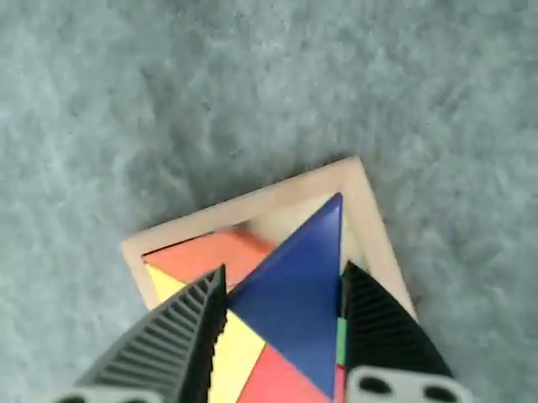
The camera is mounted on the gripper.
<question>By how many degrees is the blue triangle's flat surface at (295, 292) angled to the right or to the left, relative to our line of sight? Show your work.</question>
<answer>Normal (right, down, forward): x=-0.08, y=0.24, z=-0.97
Result: Left by 1 degree</answer>
